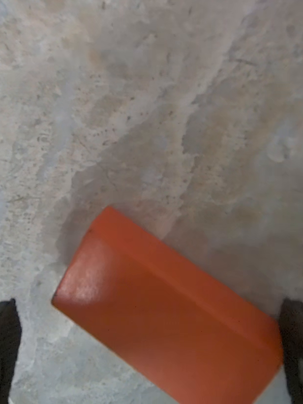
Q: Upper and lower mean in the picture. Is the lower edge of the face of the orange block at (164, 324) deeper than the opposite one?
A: yes
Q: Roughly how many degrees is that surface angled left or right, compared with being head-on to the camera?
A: 11 deg left
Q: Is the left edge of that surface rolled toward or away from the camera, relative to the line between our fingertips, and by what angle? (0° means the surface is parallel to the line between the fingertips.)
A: 12 deg away
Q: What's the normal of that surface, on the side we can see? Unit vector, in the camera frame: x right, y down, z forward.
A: [-0.19, 0.27, -0.94]
